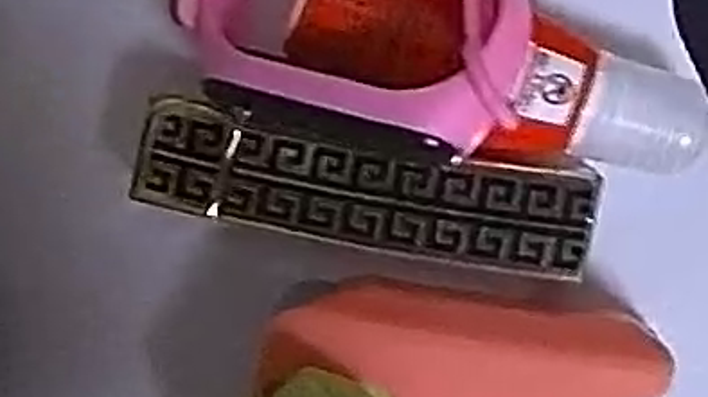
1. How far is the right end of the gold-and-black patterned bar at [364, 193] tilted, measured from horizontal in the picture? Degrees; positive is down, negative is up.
12
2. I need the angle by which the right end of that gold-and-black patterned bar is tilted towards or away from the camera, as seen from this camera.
towards by 2 deg
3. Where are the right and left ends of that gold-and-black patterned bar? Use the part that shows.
[593, 232] and [137, 137]
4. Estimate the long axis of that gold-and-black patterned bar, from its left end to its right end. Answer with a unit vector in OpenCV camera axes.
x=0.97, y=0.22, z=-0.05
